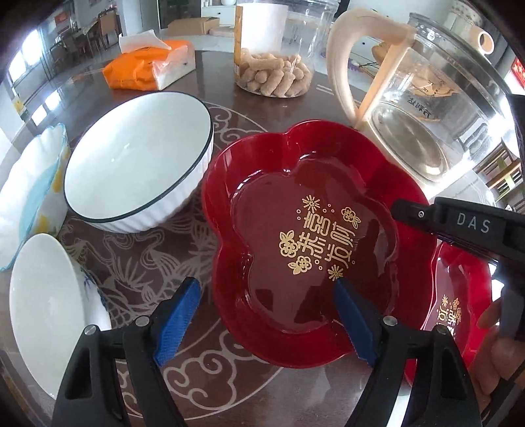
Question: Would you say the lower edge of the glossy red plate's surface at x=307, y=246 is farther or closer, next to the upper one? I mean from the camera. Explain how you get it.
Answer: Normal (right, down, forward): (0.10, -0.41, -0.91)
Result: closer

